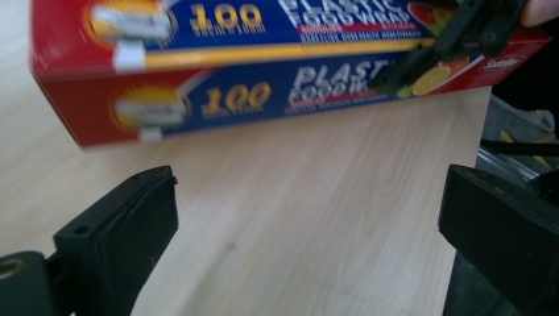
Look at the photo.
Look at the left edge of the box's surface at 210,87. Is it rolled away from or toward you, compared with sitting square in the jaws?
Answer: toward me
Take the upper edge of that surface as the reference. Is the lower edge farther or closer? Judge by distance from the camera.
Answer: farther
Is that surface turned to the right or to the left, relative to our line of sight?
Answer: to the right
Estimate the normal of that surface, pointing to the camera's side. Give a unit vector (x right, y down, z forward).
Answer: (0.33, 0.84, -0.42)
